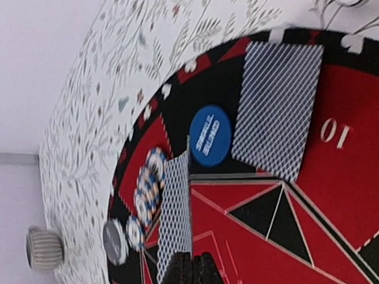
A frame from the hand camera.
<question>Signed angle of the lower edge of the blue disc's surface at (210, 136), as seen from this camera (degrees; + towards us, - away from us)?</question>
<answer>1</answer>
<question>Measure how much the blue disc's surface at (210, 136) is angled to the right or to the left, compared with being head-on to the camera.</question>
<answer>46° to the left</answer>
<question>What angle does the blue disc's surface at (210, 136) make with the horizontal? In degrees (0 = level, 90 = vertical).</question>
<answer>2°</answer>
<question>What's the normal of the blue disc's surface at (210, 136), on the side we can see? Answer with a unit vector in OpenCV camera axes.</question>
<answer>[-0.76, 0.00, -0.64]</answer>
